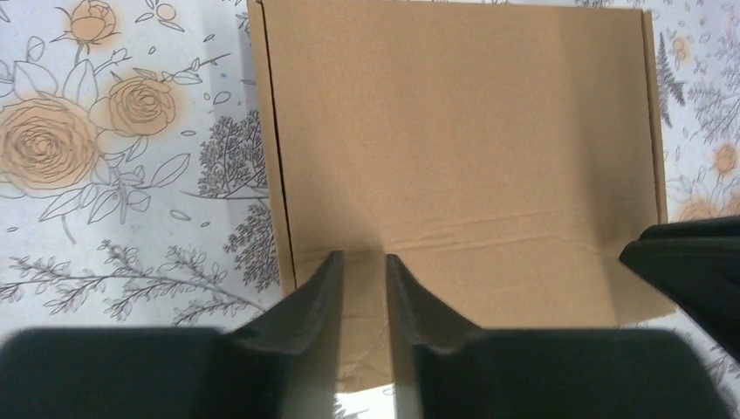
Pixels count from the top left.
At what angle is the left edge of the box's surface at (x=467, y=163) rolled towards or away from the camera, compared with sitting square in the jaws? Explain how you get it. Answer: Normal (right, down, forward): [0.25, -0.02, -0.97]
Line between the fingertips: [1.00, 0.00, 0.00]
Result: 15° towards.
